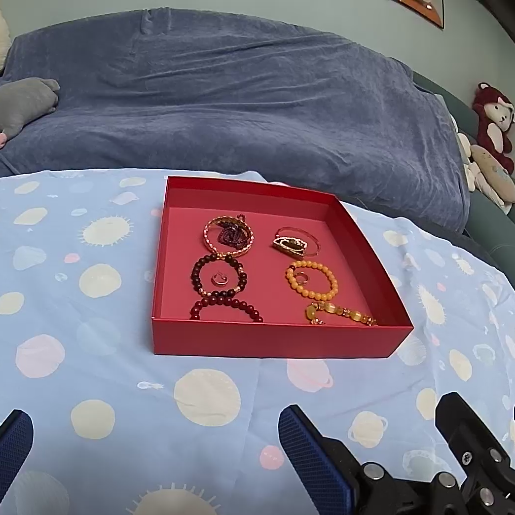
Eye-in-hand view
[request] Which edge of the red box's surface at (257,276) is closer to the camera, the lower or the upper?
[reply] lower
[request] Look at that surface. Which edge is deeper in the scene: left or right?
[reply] right
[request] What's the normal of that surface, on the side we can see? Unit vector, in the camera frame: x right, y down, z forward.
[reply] [0.20, -0.76, -0.62]
